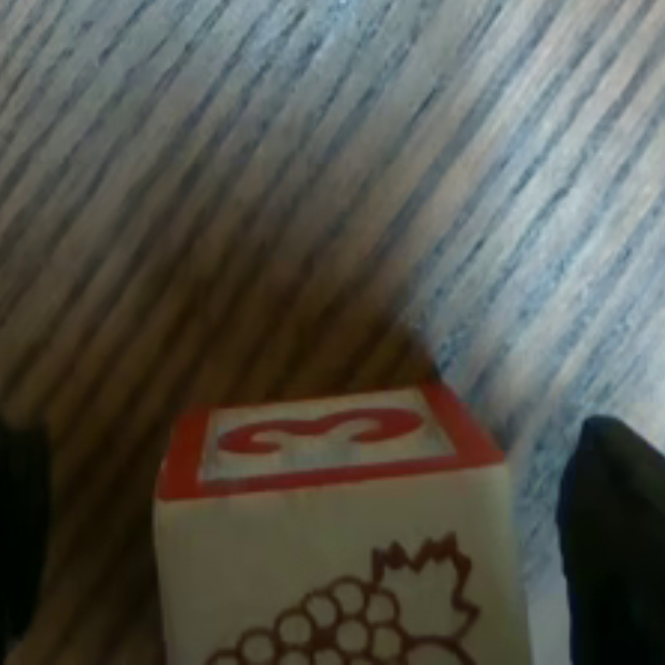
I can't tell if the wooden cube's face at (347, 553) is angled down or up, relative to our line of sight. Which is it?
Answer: down
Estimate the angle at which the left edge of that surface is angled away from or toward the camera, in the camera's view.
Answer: toward the camera by 5 degrees
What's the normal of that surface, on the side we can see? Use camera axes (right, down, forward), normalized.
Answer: x=0.07, y=0.18, z=-0.98
